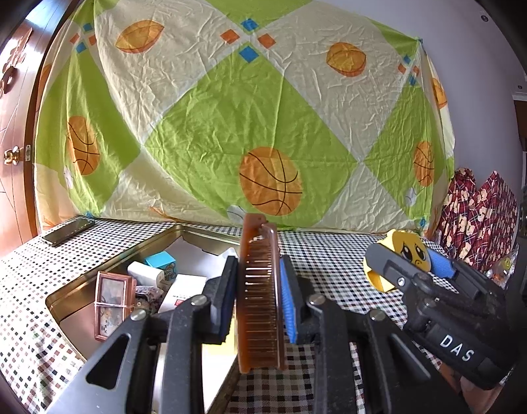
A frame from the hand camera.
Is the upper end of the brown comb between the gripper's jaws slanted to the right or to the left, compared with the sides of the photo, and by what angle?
1 degree right
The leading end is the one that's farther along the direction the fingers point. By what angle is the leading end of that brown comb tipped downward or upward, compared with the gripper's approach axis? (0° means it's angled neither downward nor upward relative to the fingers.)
41 degrees up
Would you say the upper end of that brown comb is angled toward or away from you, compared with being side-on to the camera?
away
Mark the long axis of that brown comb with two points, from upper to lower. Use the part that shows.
(260, 213) and (258, 373)
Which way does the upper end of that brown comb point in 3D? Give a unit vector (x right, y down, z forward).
(0.00, -0.82, 0.57)
